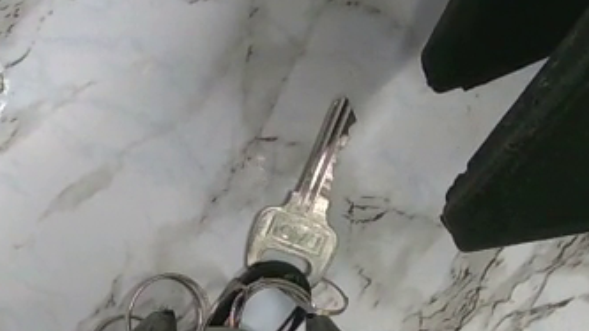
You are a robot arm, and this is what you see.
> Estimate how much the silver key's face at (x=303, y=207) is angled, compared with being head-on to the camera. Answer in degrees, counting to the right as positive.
20
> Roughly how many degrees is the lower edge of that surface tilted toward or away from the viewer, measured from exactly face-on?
away by 10°
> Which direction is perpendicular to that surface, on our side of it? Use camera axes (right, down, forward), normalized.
[0.32, 0.10, -0.94]
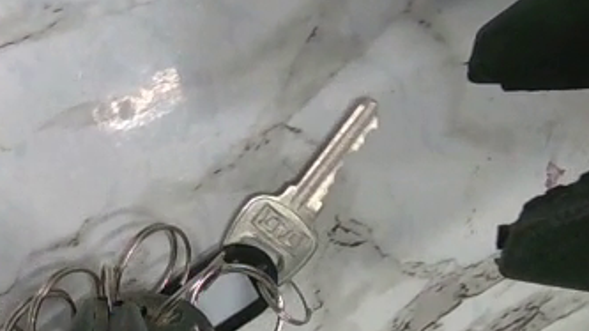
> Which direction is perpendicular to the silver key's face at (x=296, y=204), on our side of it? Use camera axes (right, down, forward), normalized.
[0.49, 0.26, -0.83]
